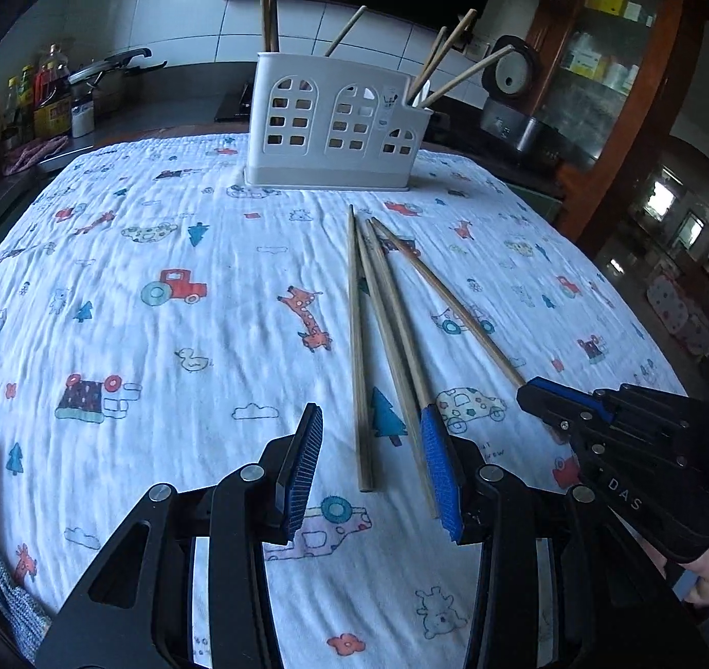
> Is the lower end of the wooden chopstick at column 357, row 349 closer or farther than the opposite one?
Closer.
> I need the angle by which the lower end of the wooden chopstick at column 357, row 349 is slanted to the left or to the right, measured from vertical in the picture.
Right by 3°.
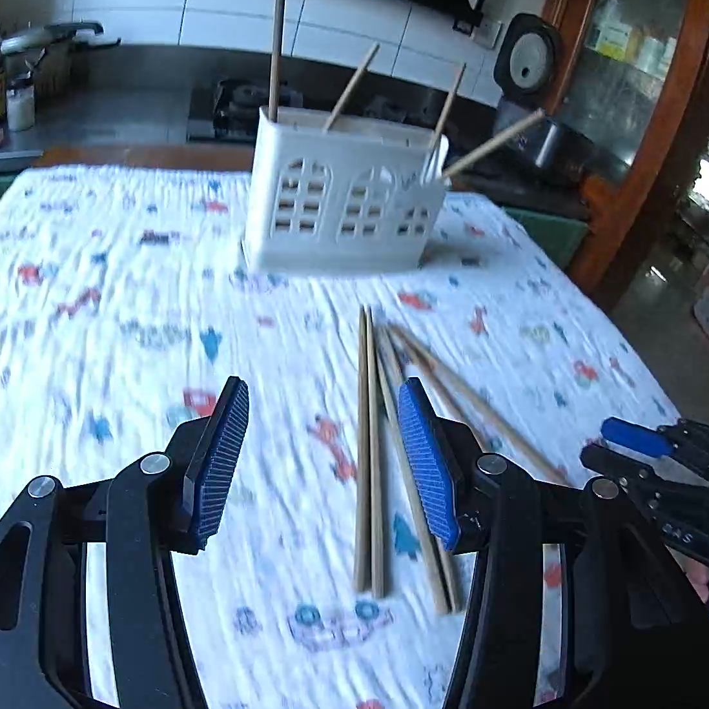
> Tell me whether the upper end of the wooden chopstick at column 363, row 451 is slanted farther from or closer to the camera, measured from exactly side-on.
Farther.
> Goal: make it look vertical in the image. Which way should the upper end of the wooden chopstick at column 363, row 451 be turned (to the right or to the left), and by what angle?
0°.
